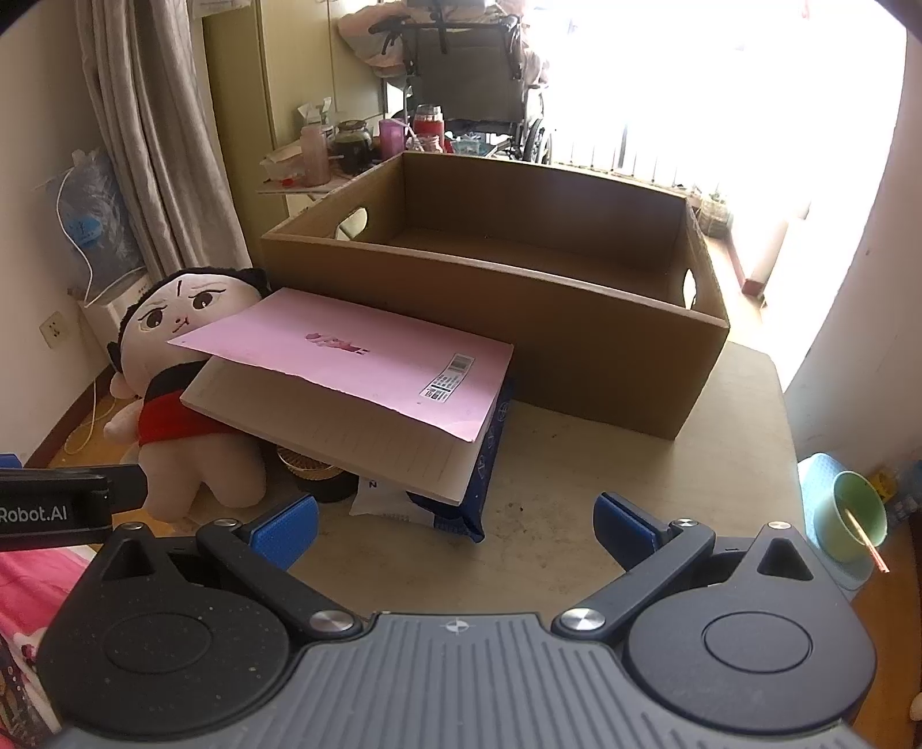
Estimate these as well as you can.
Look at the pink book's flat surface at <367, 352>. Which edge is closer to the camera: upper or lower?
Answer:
lower
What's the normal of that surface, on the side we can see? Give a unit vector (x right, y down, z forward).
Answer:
(0.18, -0.87, -0.45)
